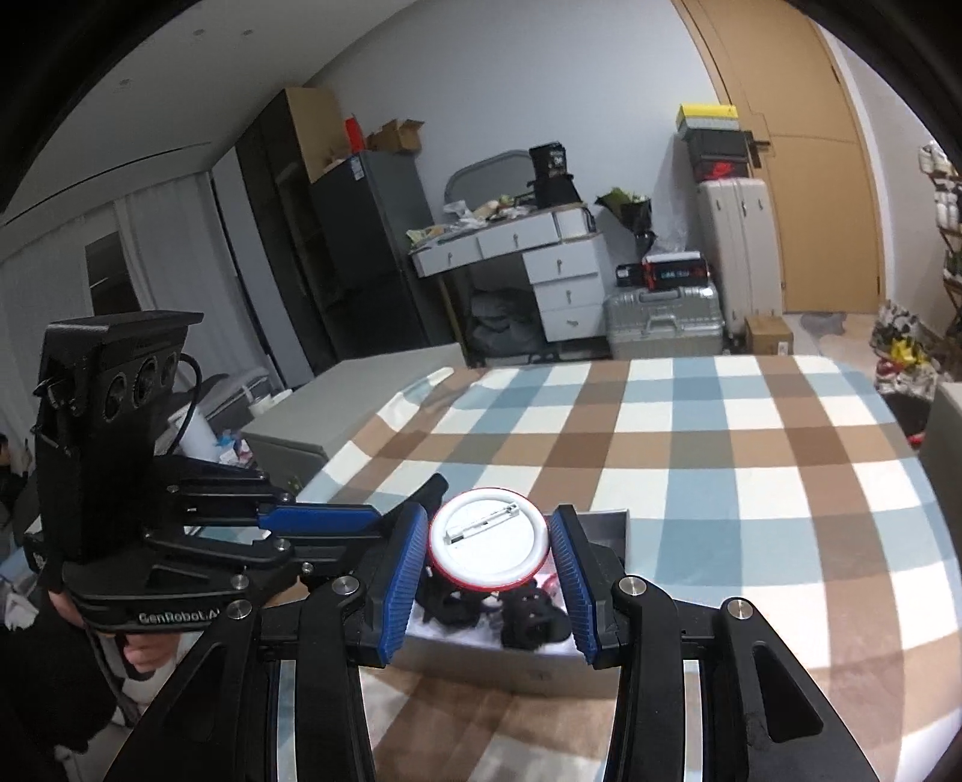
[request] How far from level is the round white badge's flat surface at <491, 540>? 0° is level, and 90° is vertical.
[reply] 22 deg
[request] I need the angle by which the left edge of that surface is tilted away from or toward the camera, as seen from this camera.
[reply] Away by 3 deg
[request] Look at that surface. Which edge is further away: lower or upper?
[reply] Upper
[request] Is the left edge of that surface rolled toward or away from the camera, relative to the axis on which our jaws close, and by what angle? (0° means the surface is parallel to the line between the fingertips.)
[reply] Away by 3 deg
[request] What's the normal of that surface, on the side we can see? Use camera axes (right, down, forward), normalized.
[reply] (-0.06, -0.77, -0.64)
